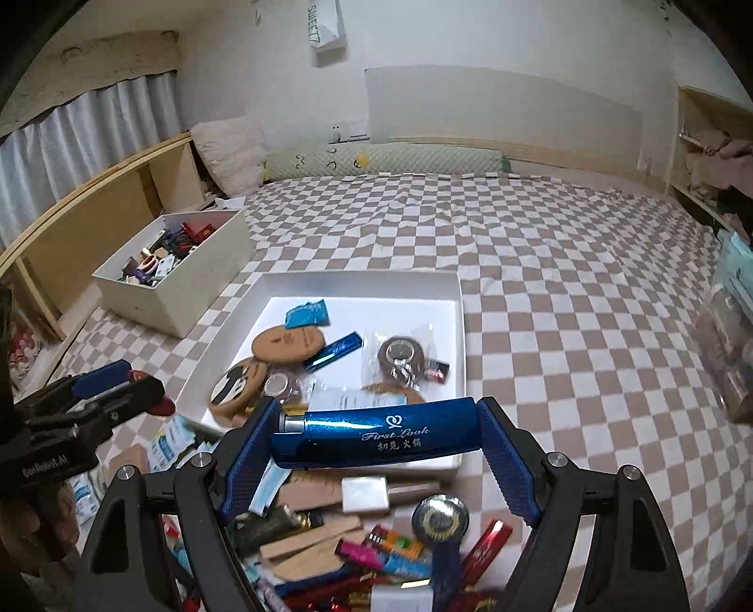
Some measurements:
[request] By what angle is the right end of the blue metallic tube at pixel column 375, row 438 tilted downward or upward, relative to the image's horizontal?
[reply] 5° up.
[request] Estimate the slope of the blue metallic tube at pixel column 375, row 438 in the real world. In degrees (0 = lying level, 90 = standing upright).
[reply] 7°.
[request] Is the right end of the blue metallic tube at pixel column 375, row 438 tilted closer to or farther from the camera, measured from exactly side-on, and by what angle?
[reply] 3° farther.
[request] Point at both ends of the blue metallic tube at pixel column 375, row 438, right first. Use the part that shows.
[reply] column 478, row 423 and column 270, row 443
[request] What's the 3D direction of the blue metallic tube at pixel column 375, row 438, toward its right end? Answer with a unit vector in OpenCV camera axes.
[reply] [0.99, -0.07, 0.09]
